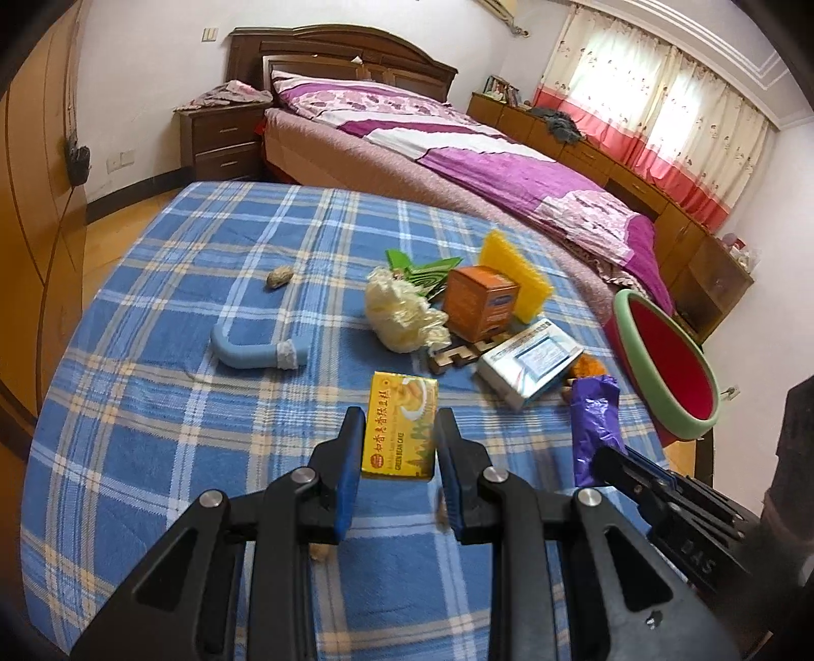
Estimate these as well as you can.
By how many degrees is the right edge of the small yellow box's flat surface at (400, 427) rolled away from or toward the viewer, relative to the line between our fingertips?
8° away

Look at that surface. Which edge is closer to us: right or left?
left

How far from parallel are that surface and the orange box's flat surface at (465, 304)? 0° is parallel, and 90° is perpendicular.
76°

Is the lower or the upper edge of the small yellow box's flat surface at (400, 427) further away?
upper

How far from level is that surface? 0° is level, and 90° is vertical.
13°

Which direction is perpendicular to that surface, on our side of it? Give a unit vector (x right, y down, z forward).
[0.16, -0.53, -0.83]

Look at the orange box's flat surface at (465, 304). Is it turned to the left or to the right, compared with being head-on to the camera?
left

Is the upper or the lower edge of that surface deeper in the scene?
lower

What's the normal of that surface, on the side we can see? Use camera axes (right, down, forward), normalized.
[-0.79, 0.22, -0.58]

